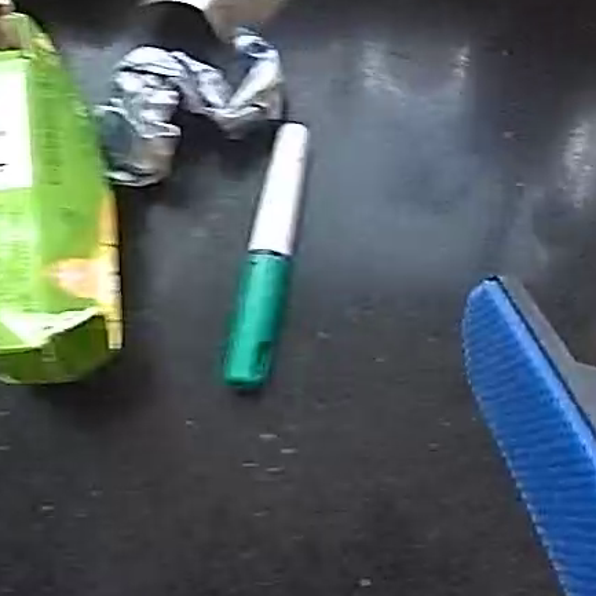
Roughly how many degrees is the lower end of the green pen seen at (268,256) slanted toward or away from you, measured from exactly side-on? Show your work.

Ends: lower (239,388); upper (296,123)
Axis, upper to lower (right, down, forward): x=-0.18, y=0.94, z=-0.31
Result: Toward by 21 degrees

